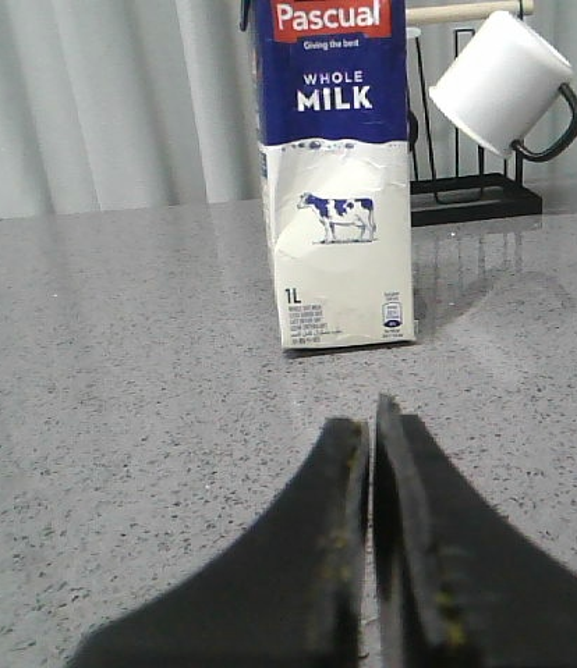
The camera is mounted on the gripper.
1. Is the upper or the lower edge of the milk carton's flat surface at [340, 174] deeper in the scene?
the lower edge
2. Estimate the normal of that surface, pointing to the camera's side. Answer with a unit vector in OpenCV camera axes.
x=-0.06, y=0.38, z=-0.93
